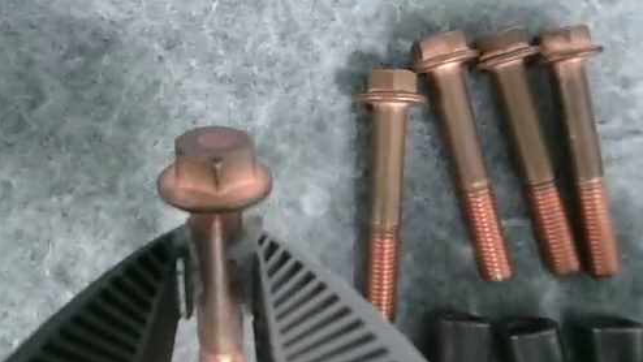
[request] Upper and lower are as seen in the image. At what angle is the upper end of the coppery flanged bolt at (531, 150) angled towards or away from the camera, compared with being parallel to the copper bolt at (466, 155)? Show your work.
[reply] Ends: upper (499, 32); lower (565, 273)
Axis, lower to upper (right, down, forward): [-0.26, -0.96, -0.08]
Other ends: upper (437, 34); lower (497, 280)
Other axis, lower to upper: [-0.23, -0.97, -0.06]
Result: 1 degree towards the camera
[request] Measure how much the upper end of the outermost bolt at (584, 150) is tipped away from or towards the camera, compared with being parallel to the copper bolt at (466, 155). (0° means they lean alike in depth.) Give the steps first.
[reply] Ends: upper (561, 28); lower (607, 276)
Axis, lower to upper (right, down, forward): [-0.17, -0.98, -0.05]
Other ends: upper (437, 34); lower (497, 280)
Other axis, lower to upper: [-0.23, -0.97, -0.06]
Result: 2 degrees away from the camera
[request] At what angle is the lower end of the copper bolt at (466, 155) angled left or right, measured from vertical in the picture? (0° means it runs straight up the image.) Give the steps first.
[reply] Ends: lower (497, 280); upper (437, 34)
Result: 14 degrees right
